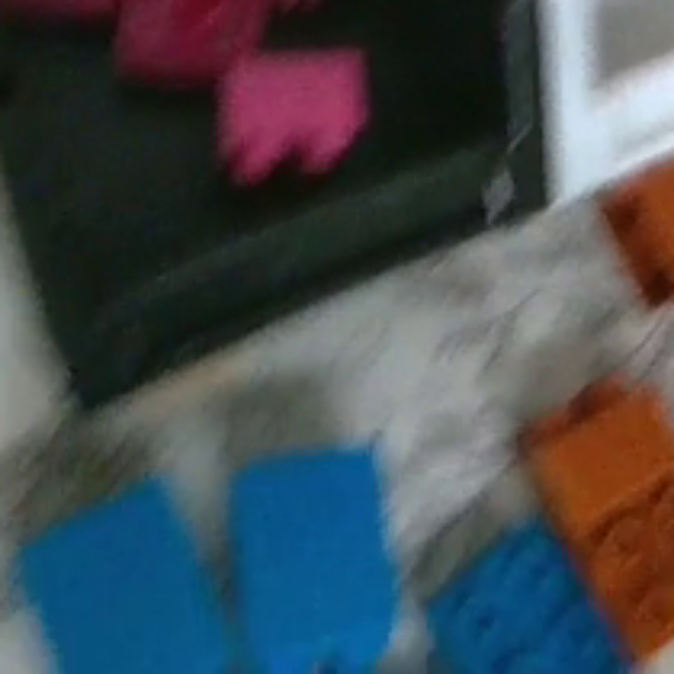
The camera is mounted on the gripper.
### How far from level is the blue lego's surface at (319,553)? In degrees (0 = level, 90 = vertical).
0 deg

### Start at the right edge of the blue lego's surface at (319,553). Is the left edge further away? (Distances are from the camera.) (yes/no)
no

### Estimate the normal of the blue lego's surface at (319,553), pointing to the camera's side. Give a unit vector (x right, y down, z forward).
x=0.15, y=-0.16, z=-0.98

